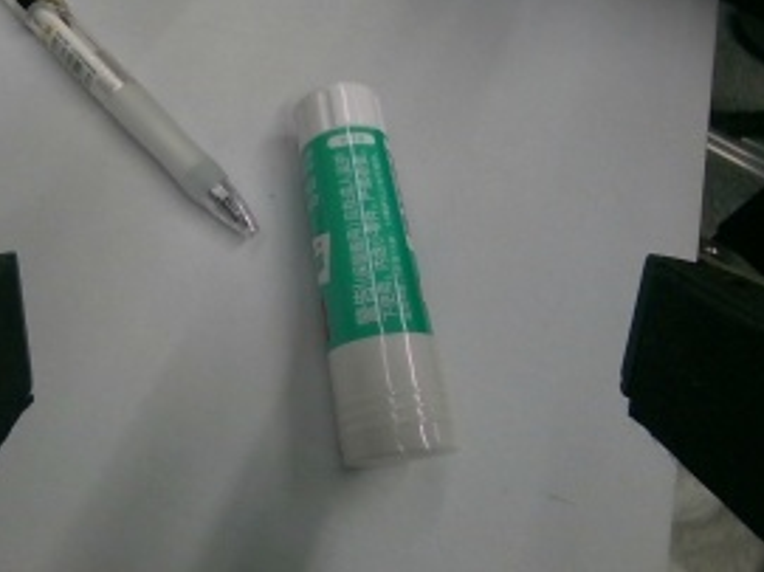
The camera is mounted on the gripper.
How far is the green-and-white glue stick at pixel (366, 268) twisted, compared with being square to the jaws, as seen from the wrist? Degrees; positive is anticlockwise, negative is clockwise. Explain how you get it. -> Ends: upper (332, 83); lower (401, 462)
Axis, lower to upper (right, down, forward): [-0.17, -0.93, 0.33]
Fingers: [-0.17, -0.38, 0.91]
Result: 8
